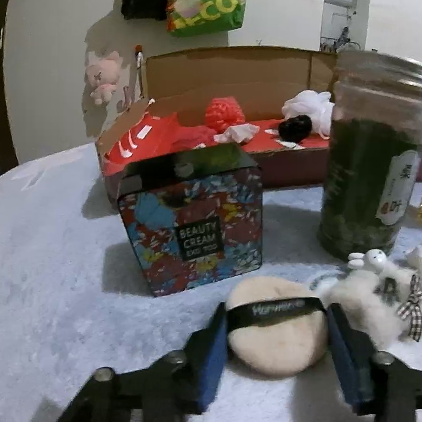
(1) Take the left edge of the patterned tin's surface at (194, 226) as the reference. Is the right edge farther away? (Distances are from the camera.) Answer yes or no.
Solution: yes
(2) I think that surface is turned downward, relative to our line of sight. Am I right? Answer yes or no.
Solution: yes
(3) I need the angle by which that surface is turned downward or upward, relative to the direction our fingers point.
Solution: 25° down
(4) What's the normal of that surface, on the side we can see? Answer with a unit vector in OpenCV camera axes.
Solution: [0.23, 0.48, -0.85]
